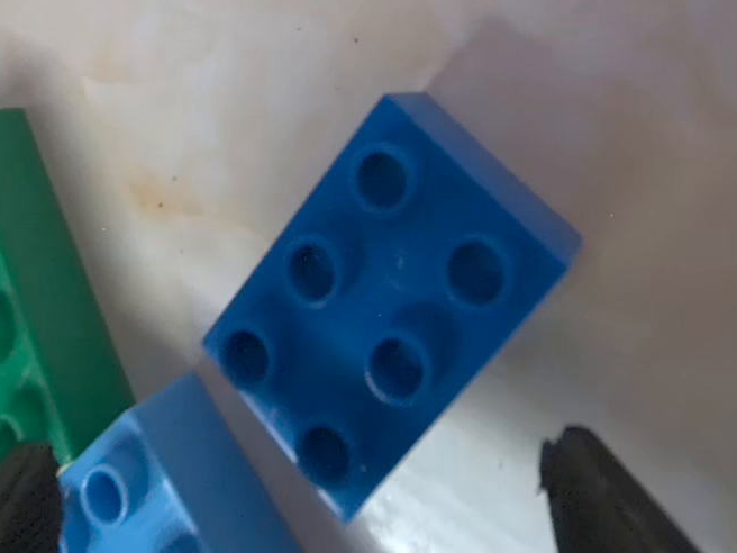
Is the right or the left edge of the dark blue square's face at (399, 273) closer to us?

the right edge

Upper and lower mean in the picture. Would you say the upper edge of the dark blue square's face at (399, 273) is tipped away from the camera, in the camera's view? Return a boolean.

false

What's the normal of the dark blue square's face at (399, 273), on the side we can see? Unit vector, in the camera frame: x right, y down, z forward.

[-0.32, 0.20, -0.93]

